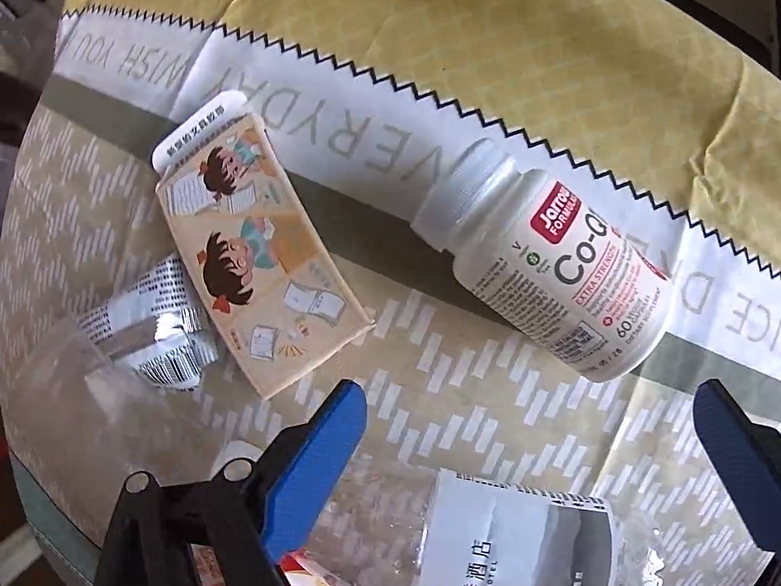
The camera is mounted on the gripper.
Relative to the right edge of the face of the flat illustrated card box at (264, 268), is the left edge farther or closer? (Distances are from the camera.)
Farther
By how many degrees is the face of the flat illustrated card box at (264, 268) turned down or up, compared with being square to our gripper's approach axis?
15 degrees up
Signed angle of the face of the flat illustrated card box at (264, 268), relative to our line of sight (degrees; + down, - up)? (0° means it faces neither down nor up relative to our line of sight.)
0
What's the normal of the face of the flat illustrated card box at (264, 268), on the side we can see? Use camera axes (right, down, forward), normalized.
[-0.10, 0.06, -0.99]
